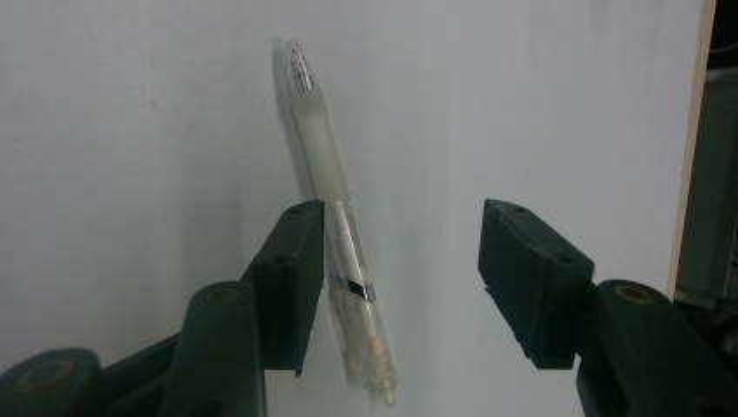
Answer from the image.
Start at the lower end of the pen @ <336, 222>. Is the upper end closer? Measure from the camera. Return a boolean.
true
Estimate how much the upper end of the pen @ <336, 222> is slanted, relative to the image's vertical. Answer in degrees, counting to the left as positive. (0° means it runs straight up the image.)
14
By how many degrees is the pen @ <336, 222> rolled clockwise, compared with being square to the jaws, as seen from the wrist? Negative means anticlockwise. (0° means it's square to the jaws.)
-12
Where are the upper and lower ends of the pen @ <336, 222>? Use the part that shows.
<293, 40> and <381, 407>
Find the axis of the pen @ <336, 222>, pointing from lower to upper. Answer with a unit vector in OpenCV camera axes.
x=-0.20, y=-0.93, z=-0.30
